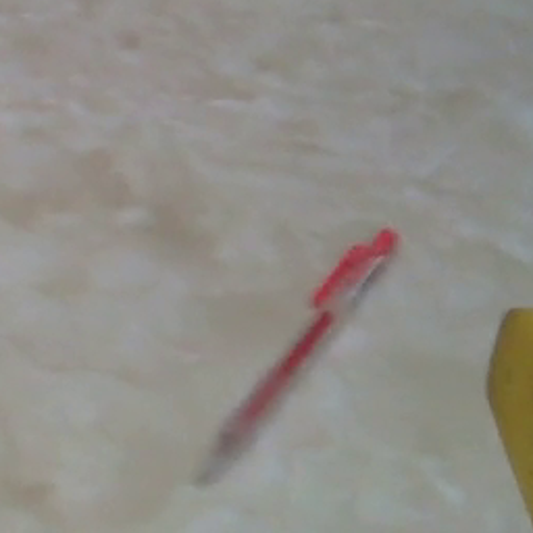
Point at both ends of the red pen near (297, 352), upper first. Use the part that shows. (388, 227) and (202, 481)
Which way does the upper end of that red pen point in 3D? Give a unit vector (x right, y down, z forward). (0.54, -0.65, 0.53)
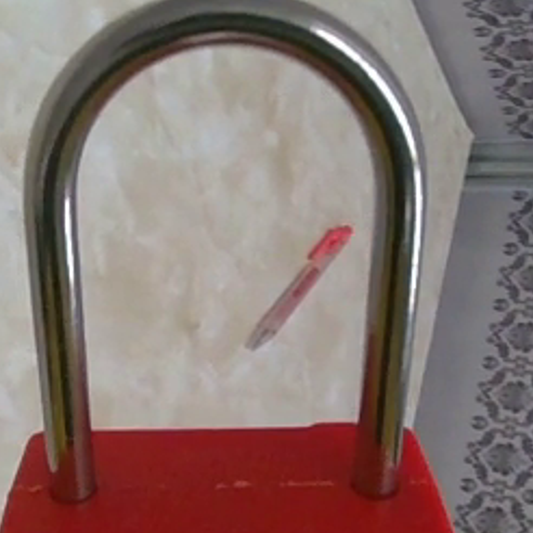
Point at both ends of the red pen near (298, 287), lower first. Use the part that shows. (251, 350) and (346, 224)
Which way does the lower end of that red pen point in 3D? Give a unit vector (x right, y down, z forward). (-0.45, 0.55, -0.71)
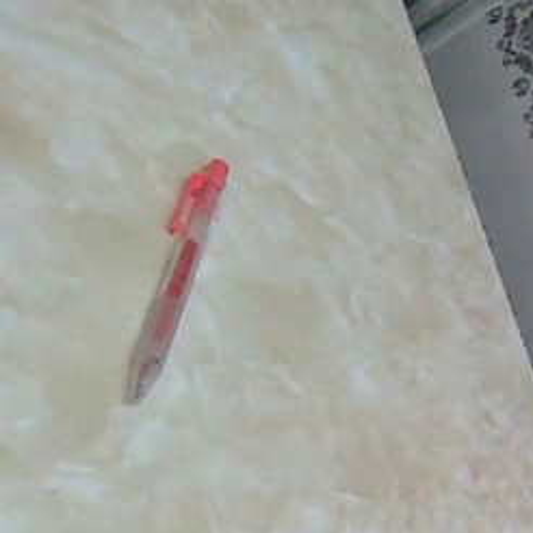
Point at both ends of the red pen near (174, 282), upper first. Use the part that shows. (215, 157) and (136, 405)
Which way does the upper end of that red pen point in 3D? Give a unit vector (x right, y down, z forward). (0.20, -0.69, 0.70)
